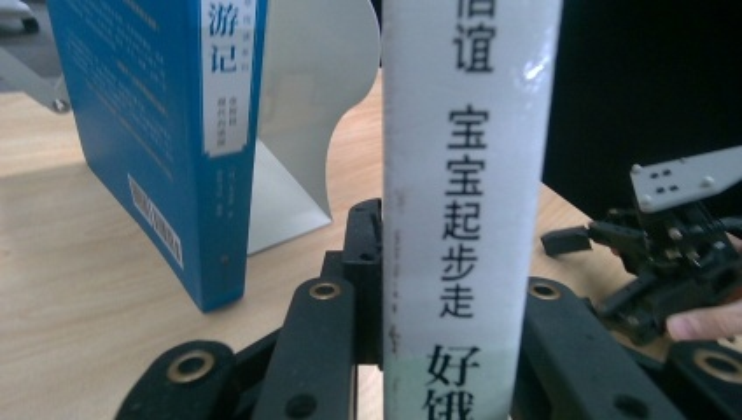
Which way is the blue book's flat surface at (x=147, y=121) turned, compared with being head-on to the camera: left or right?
left
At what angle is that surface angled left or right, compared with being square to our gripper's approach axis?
41 degrees left
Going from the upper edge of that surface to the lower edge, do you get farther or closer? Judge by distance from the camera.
farther
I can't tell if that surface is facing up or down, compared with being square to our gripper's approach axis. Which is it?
down
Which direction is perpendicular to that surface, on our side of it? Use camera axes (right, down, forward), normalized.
[-0.66, 0.35, -0.67]
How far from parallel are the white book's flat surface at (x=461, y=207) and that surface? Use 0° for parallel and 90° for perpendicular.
38 degrees
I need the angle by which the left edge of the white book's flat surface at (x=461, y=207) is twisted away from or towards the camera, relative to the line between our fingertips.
4 degrees away
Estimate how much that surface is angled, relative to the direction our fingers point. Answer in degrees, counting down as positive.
2
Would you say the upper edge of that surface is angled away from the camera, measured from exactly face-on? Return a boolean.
false
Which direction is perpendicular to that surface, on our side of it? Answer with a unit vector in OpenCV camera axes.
[-0.07, 0.33, -0.94]
